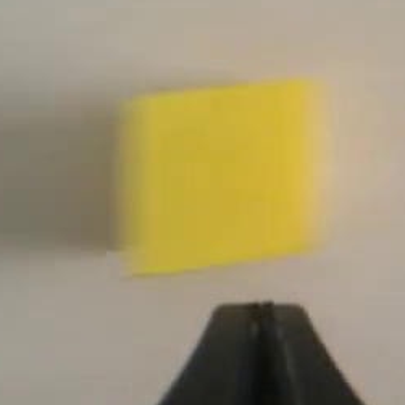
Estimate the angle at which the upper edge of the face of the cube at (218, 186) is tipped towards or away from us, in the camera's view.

away by 1 degree

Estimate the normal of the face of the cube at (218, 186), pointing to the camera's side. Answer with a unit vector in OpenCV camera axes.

(-0.01, 0.00, -1.00)

